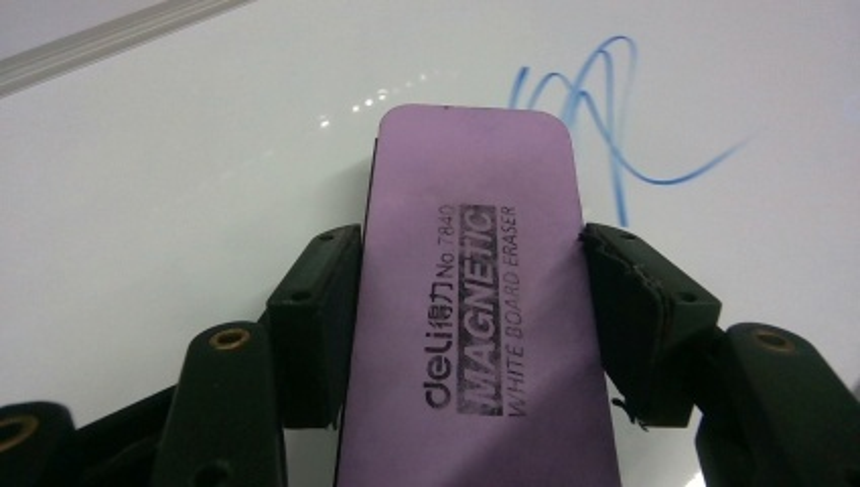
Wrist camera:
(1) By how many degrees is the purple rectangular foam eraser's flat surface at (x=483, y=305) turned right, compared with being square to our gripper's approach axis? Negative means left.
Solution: 3
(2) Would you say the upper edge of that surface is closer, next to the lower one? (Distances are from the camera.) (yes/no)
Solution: no
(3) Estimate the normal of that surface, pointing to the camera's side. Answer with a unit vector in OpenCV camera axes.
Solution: x=0.03, y=-0.44, z=-0.90
